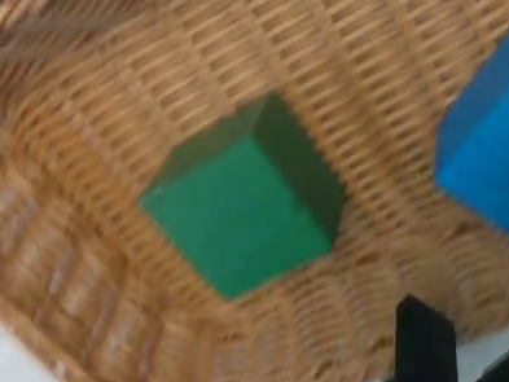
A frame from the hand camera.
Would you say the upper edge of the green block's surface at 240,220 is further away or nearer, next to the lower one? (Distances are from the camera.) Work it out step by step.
Normal (right, down, forward): [-0.22, 0.41, -0.89]
Result: Nearer
